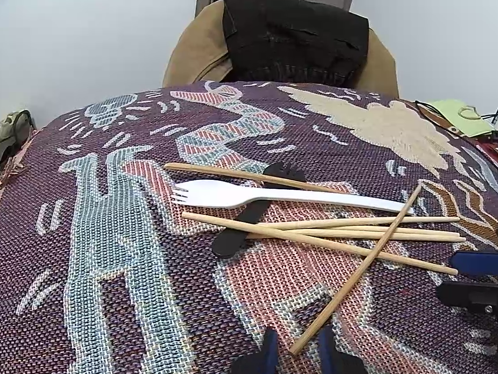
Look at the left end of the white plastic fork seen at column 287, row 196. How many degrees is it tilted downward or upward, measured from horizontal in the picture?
3° up

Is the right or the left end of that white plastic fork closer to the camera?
Left

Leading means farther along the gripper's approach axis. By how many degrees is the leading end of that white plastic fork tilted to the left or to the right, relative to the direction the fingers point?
75° right

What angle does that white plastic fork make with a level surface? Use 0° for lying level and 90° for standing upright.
2°

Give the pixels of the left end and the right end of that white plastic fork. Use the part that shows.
column 172, row 194 and column 403, row 205

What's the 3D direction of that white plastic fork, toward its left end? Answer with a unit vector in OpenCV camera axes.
x=-0.99, y=-0.04, z=-0.11

